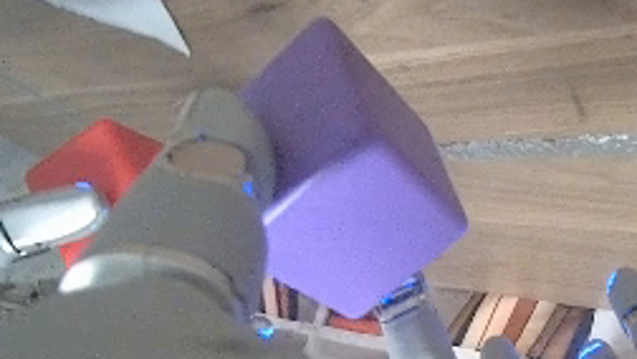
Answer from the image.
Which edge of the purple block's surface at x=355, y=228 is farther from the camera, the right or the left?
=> right
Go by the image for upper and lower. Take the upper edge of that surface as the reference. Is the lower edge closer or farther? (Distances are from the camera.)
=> farther
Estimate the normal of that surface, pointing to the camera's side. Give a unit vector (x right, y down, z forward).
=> x=0.08, y=0.61, z=-0.79
